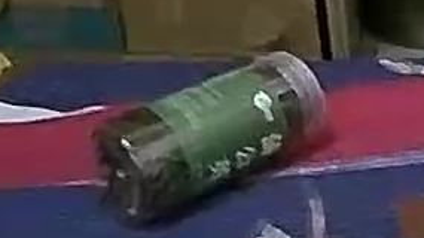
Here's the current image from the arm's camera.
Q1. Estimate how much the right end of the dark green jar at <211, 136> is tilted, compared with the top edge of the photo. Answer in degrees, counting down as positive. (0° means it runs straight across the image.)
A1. -27

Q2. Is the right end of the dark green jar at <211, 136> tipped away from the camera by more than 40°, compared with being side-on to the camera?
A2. No

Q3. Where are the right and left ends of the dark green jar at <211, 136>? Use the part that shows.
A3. <319, 81> and <104, 192>

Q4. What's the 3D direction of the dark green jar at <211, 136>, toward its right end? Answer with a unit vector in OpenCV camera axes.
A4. [0.77, -0.39, 0.51]

